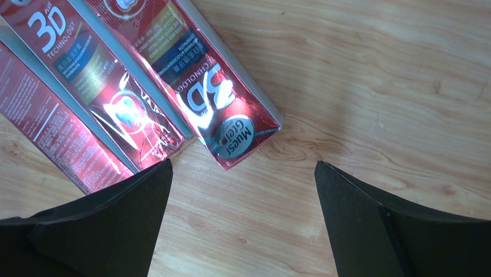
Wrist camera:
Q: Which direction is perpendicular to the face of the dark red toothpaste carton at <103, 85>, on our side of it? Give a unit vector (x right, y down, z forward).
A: [-0.19, 0.20, -0.96]
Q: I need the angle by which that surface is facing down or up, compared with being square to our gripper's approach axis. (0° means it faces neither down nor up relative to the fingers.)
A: up by 39 degrees
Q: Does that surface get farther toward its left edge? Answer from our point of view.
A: yes
